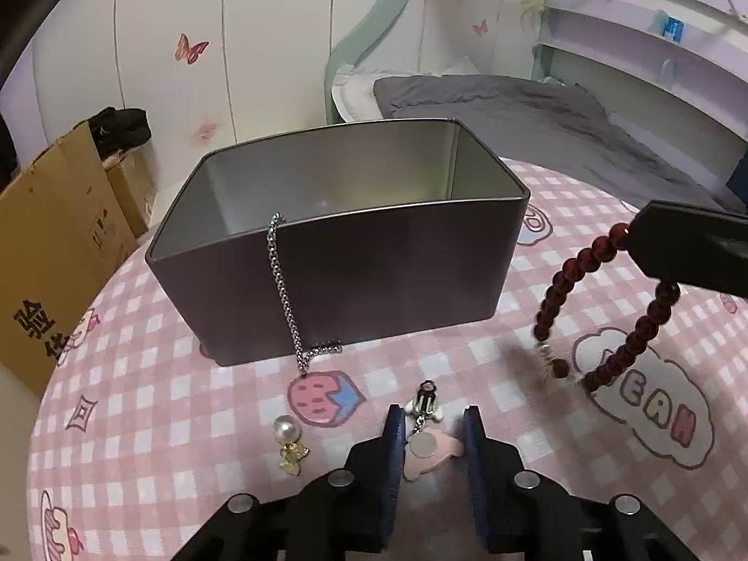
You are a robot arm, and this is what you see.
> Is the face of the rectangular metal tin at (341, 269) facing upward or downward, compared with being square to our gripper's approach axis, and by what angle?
39 deg down
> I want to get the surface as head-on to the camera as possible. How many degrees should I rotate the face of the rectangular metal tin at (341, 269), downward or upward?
turn it 41 deg up
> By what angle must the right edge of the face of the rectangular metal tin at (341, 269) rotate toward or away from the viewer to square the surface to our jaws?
turn it 15 deg toward the viewer
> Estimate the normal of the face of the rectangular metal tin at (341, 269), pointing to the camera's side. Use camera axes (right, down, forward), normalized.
x=0.15, y=0.68, z=-0.71
